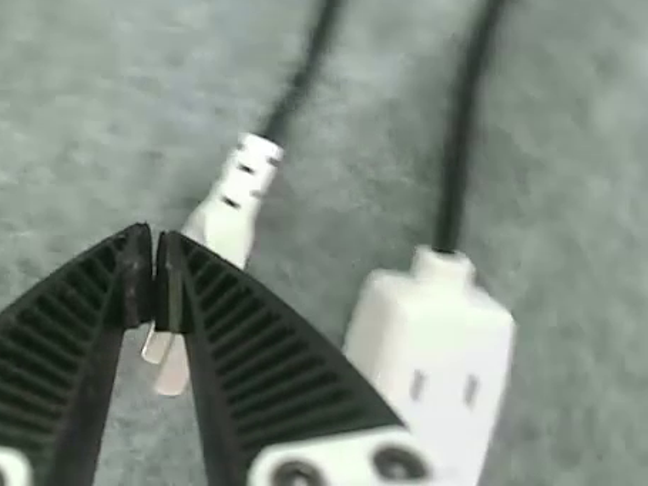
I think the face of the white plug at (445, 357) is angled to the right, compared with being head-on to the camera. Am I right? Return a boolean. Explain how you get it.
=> Normal (right, down, forward): (0.33, 0.20, -0.92)
Result: true
